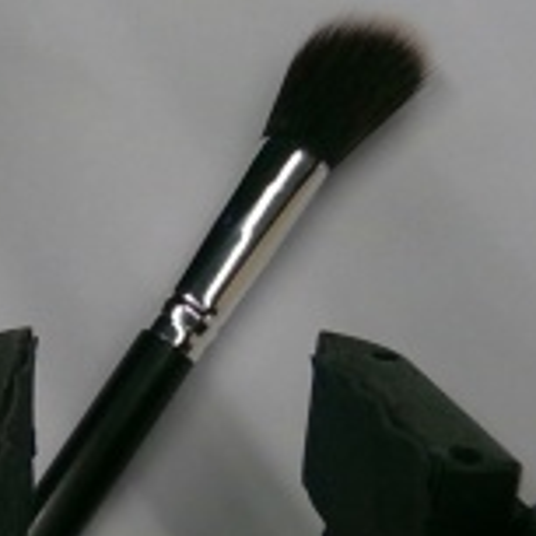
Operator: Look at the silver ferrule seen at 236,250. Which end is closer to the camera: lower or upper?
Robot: lower
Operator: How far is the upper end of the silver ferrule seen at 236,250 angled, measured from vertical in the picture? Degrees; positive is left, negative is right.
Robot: -33
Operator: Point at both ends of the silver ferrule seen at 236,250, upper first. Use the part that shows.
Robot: 303,148 and 172,347
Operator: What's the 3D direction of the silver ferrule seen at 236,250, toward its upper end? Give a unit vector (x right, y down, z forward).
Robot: [0.51, -0.81, 0.28]
